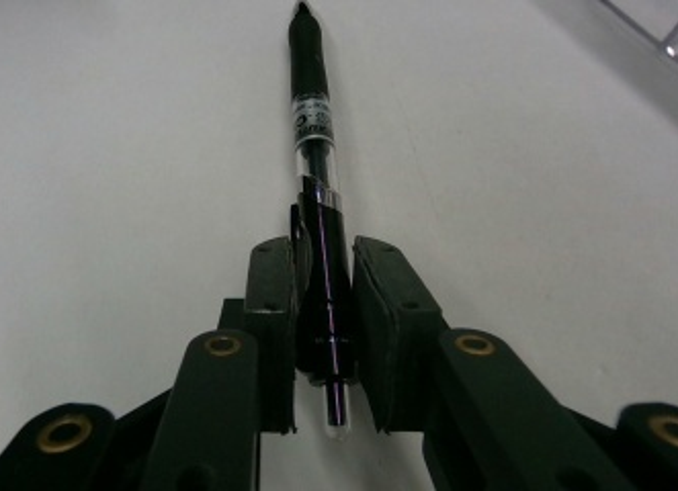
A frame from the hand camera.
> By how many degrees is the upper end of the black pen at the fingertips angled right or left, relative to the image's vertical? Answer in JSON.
{"direction": "left", "degrees": 3}
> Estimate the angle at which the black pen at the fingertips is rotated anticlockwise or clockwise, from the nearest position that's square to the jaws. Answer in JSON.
{"direction": "anticlockwise", "degrees": 1}
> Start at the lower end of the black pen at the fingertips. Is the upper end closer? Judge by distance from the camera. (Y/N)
N
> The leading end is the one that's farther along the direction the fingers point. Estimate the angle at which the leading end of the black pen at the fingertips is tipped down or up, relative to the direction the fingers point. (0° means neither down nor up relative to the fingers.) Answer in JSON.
{"direction": "up", "degrees": 46}
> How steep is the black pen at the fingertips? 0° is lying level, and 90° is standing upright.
1 degree.
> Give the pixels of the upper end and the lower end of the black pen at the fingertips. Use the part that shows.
(306, 2) and (331, 439)
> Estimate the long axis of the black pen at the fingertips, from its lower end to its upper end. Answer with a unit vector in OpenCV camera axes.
x=-0.07, y=-0.90, z=0.43
